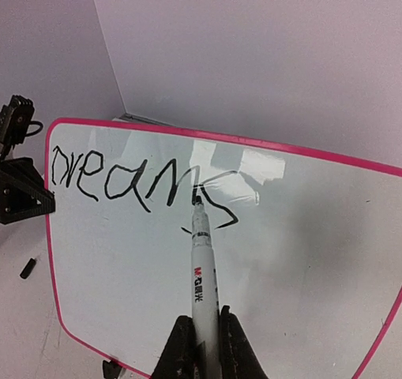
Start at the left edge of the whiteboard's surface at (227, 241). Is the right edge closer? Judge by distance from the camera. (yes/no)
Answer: Yes.
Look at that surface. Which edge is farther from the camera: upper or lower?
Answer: The lower edge.
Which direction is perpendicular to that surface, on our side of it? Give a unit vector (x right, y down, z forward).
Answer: (-0.35, 0.16, -0.92)
